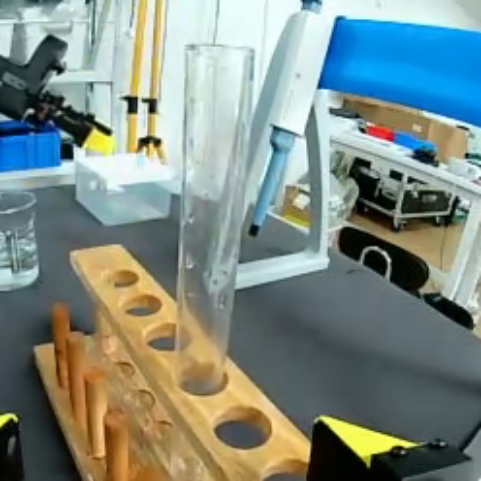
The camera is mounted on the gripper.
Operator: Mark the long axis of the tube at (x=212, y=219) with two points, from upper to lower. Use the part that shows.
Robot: (x=224, y=46) and (x=195, y=393)
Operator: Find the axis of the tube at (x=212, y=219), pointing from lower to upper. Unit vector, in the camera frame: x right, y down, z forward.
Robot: x=0.11, y=-0.92, z=-0.38
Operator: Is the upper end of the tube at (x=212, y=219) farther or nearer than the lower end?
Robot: Nearer
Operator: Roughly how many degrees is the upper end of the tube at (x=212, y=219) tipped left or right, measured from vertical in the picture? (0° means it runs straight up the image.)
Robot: 5° right
